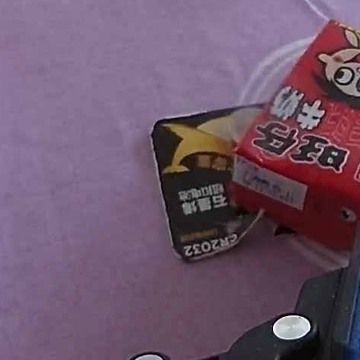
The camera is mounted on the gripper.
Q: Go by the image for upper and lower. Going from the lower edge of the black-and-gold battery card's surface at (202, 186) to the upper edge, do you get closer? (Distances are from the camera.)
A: no
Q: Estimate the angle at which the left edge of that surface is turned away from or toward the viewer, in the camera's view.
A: away by 3°
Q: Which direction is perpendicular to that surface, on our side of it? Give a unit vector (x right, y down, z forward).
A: (-0.08, -0.57, -0.82)
